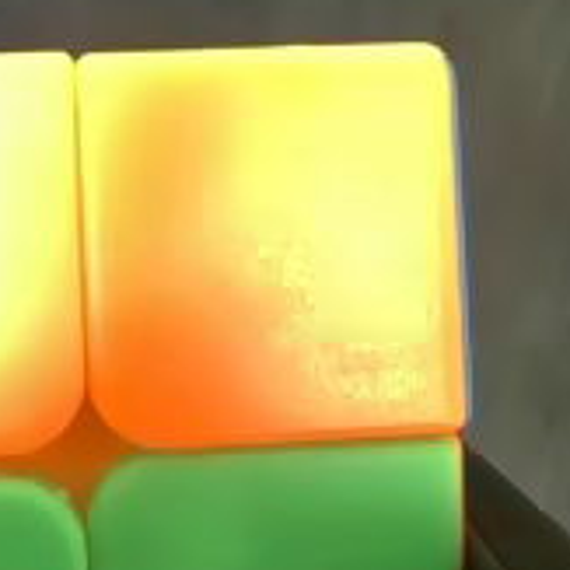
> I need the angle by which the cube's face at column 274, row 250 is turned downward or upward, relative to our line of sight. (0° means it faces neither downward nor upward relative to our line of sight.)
Downward by 2°.
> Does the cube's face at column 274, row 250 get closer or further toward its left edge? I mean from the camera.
Closer.
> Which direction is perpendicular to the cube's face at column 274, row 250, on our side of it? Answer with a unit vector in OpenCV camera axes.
x=0.22, y=0.06, z=-0.97
